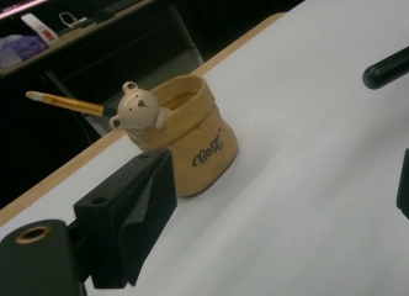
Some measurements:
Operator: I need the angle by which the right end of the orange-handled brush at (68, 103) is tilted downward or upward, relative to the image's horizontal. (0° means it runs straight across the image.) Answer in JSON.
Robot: {"direction": "down", "degrees": 13}
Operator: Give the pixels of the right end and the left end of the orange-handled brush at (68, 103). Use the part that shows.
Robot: (104, 112) and (26, 93)
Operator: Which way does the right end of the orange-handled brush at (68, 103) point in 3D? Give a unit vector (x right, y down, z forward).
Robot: x=0.88, y=0.18, z=0.43
